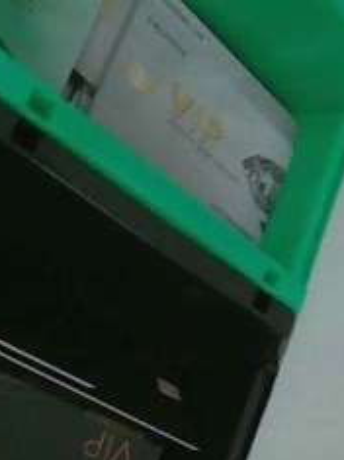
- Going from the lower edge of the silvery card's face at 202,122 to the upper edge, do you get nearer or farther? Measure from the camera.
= farther
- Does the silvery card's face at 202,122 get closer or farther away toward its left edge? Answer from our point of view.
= closer
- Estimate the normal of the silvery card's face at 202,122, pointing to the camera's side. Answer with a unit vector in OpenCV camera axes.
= (0.59, -0.11, -0.80)
